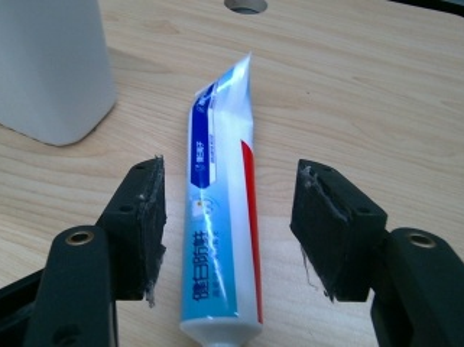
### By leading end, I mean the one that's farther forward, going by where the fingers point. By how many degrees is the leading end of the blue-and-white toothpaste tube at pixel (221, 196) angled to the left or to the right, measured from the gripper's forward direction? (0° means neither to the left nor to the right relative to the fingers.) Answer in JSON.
{"direction": "right", "degrees": 3}

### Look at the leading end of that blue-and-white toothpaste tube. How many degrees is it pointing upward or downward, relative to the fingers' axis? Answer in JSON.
{"direction": "up", "degrees": 35}

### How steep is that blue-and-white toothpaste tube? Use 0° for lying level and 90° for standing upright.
1 degree

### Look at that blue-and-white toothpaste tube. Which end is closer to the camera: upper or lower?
the lower end

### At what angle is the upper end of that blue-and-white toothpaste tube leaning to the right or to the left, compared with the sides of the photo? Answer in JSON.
{"direction": "none", "degrees": 0}

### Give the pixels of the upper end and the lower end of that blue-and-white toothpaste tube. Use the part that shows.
(222, 55) and (220, 346)

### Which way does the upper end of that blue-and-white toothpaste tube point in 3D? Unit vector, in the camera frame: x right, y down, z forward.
[-0.01, -0.80, 0.60]

